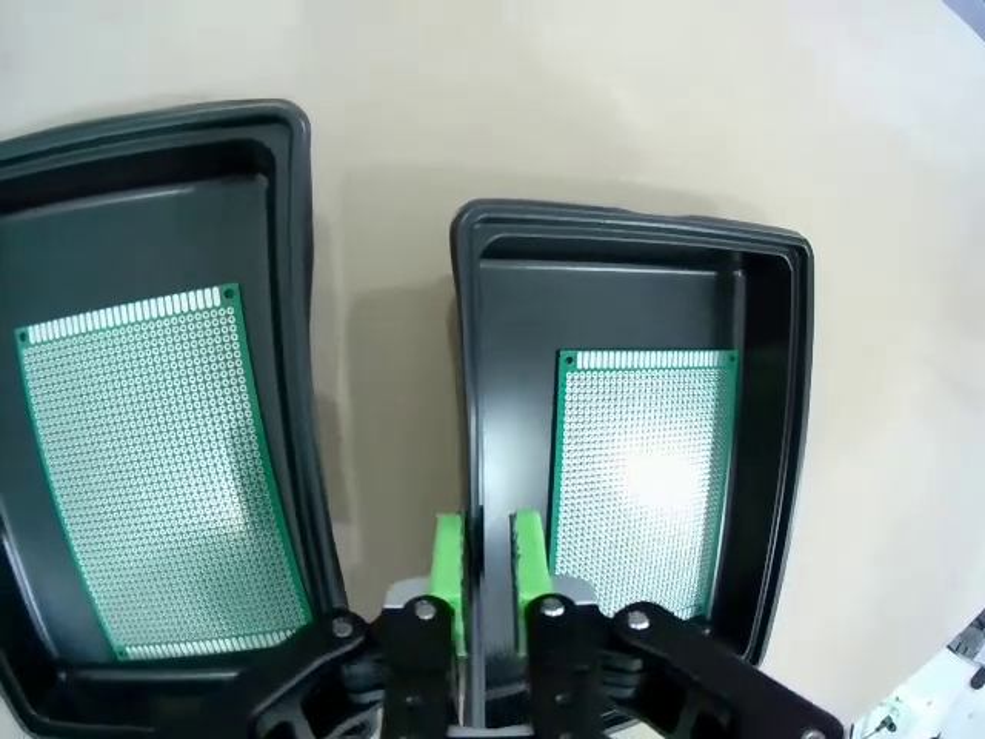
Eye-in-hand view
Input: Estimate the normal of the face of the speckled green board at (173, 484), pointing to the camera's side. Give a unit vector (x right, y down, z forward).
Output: [0.30, 0.14, -0.94]
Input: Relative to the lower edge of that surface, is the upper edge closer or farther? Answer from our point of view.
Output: Closer.
